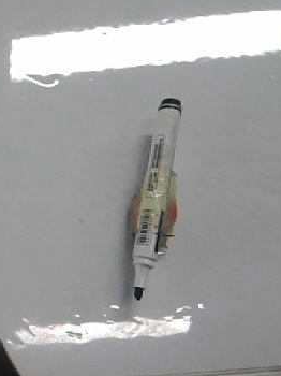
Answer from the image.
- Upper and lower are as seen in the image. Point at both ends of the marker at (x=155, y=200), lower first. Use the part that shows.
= (x=139, y=299) and (x=172, y=98)
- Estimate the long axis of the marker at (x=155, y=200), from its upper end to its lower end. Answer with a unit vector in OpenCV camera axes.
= [-0.14, 0.93, -0.35]
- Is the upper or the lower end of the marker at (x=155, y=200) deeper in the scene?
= the upper end
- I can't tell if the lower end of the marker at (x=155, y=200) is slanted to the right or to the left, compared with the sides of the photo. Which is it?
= to the left
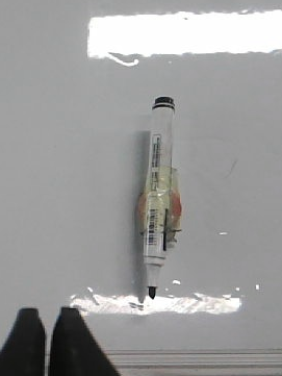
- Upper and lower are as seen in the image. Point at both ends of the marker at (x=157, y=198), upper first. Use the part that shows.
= (x=163, y=97) and (x=152, y=298)
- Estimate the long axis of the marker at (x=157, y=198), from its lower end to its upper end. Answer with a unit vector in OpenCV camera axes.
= [0.06, -0.96, 0.27]
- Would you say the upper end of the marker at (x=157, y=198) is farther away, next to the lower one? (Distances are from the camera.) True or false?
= true
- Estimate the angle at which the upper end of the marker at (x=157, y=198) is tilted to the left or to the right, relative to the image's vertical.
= to the right by 3°
